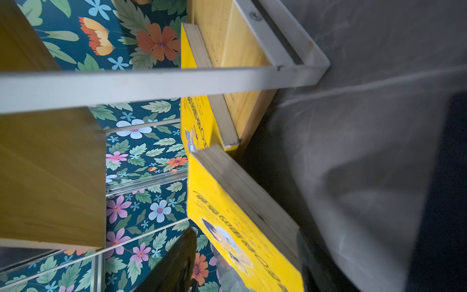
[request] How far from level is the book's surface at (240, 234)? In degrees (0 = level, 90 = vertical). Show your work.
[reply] Normal (right, down, forward): x=-0.66, y=0.48, z=-0.58
Up: x=-0.92, y=0.20, z=-0.35
Result: 26 degrees
